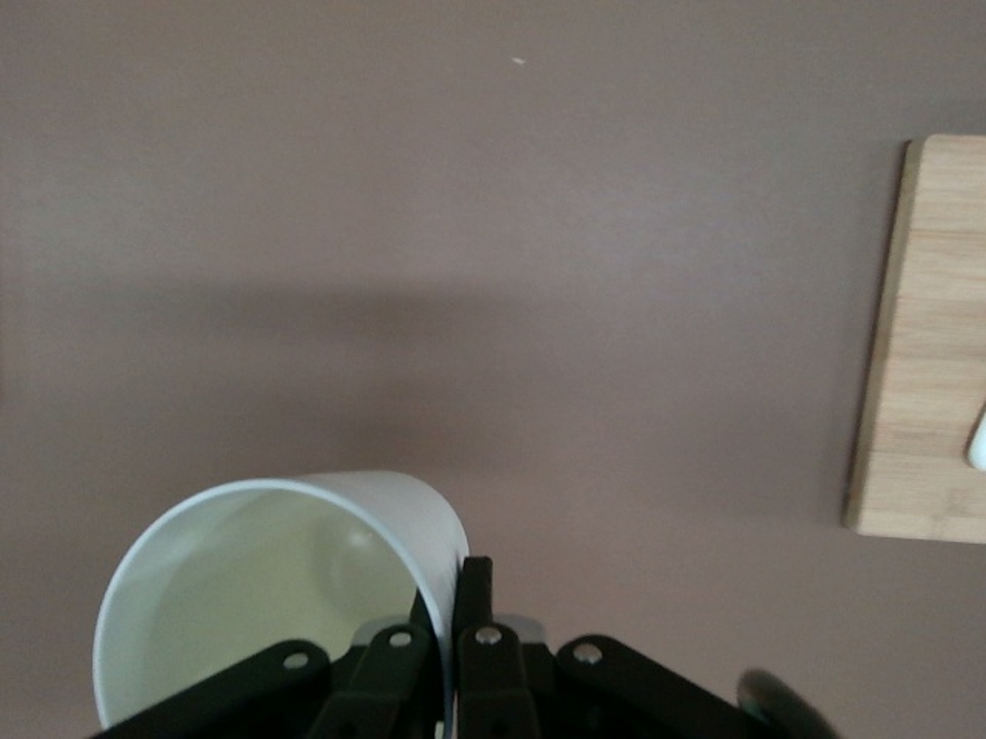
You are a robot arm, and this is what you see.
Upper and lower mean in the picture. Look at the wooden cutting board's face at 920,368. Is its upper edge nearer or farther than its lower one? Nearer
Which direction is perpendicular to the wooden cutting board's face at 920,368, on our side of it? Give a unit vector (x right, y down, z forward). [-0.03, 0.16, -0.99]
